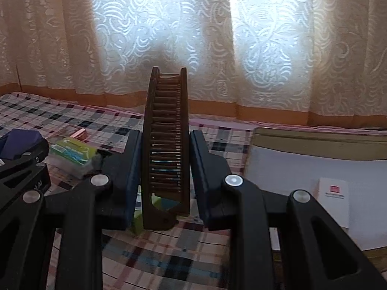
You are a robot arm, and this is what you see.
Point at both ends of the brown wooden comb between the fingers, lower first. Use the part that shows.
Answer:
<163, 230> and <167, 67>
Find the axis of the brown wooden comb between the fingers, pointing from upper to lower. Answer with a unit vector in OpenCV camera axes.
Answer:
[0.04, 0.92, -0.38]
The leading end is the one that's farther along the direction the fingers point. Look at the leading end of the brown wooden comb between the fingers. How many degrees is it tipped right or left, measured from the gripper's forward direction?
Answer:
Right by 2°.
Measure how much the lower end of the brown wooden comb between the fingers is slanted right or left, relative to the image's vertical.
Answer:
Left by 1°.
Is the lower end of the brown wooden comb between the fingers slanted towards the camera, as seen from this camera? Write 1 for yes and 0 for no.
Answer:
1
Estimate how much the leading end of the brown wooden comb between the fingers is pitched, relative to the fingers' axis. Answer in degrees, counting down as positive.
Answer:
-36
